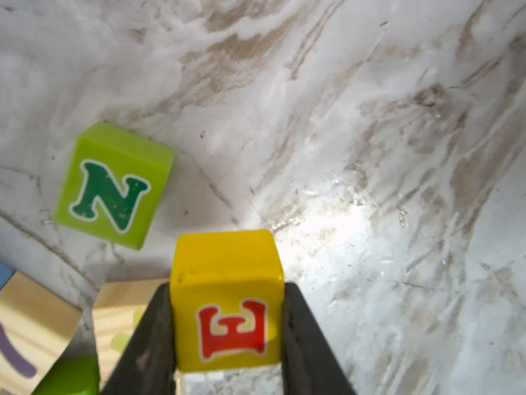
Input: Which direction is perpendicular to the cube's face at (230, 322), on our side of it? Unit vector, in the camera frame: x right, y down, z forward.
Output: x=0.17, y=0.39, z=-0.91
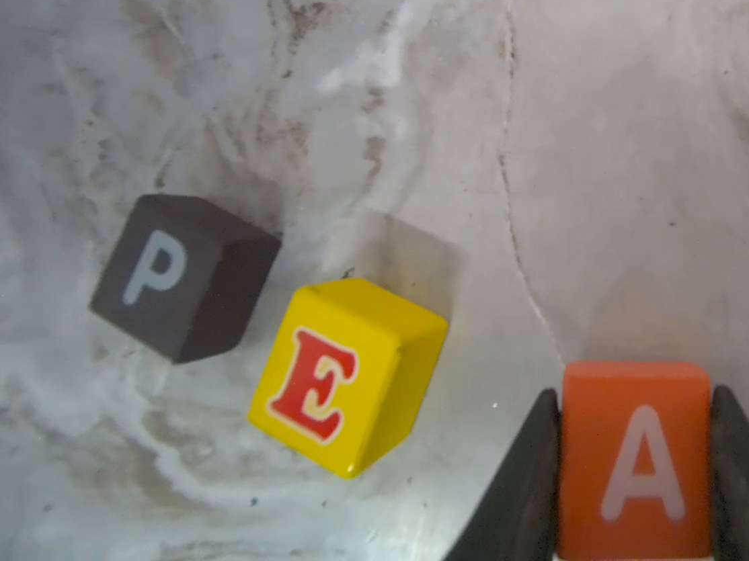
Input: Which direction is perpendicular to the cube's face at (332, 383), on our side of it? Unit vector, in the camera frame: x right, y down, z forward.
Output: x=-0.60, y=0.08, z=-0.80
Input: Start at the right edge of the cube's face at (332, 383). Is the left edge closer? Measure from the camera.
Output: no
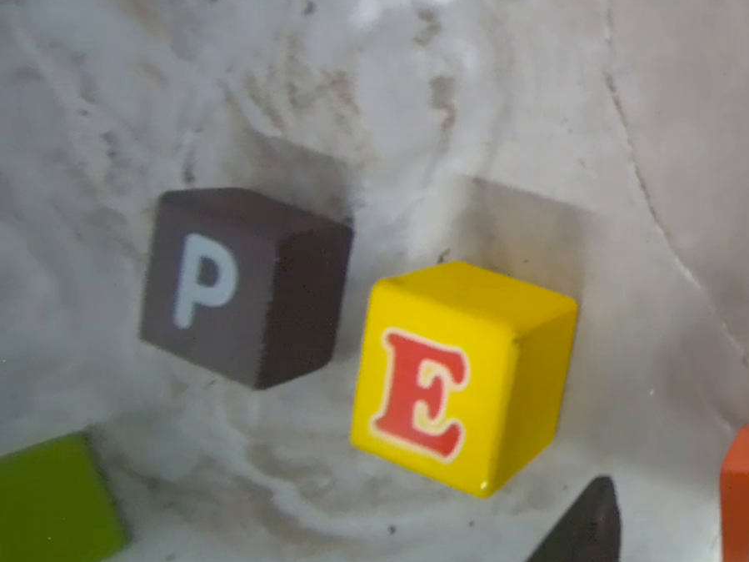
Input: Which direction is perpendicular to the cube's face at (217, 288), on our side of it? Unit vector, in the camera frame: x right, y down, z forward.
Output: x=-0.71, y=0.17, z=-0.69
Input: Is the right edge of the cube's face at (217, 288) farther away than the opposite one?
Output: no
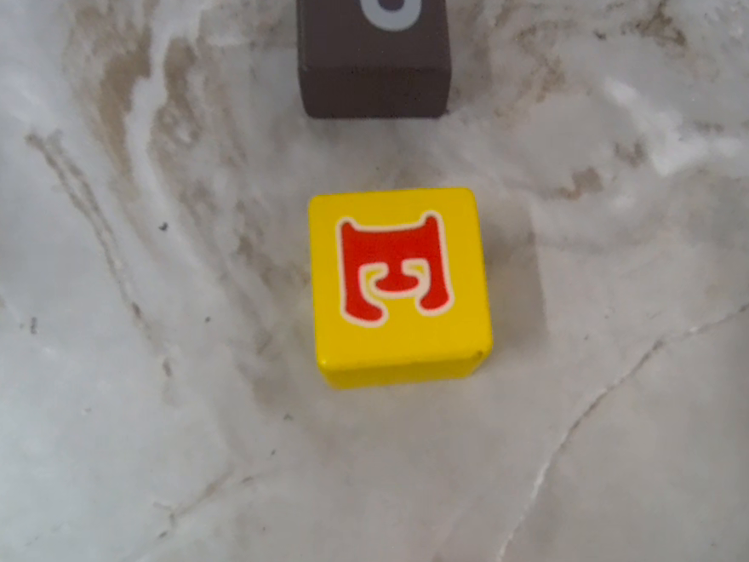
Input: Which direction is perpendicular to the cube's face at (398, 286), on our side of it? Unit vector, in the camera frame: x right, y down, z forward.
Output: x=-0.01, y=-0.32, z=-0.95
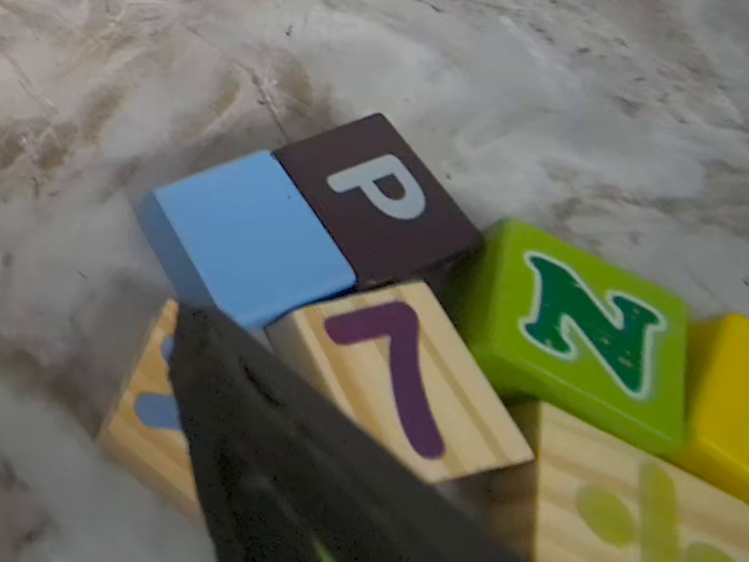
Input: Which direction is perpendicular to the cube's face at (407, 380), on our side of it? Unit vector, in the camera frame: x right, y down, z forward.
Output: x=0.48, y=-0.31, z=-0.82
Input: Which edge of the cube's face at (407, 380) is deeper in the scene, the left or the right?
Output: the right edge
